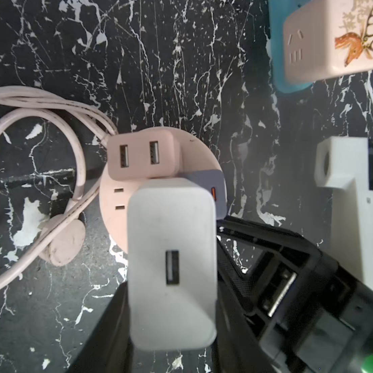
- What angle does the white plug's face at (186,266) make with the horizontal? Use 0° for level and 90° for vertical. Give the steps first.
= Normal (right, down, forward): (0.09, 0.07, -0.99)
Up: (0.35, 0.23, -0.91)
Result: 18 degrees.
